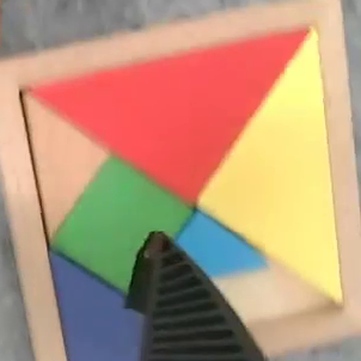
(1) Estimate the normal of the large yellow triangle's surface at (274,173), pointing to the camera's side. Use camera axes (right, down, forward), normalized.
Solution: x=0.48, y=0.19, z=-0.86
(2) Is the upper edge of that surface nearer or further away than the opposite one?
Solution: nearer
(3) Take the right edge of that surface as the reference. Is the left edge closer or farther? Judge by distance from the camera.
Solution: closer
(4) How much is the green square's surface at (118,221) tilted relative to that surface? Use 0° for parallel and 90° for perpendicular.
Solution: 5 deg
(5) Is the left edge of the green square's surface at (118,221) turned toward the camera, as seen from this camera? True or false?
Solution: true
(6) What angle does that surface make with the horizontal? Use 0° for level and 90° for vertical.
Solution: 5 deg
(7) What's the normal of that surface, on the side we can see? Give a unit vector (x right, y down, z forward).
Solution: x=0.40, y=0.20, z=-0.89
